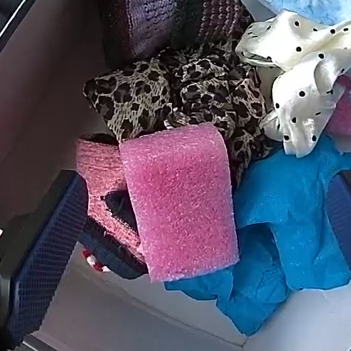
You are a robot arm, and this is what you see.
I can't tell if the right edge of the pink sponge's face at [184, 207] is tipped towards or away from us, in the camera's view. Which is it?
away from us
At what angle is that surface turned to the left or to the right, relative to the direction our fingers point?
to the right by 16 degrees
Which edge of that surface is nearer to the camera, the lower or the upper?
the upper edge
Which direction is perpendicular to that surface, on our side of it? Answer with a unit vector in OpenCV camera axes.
[0.22, 0.43, -0.88]
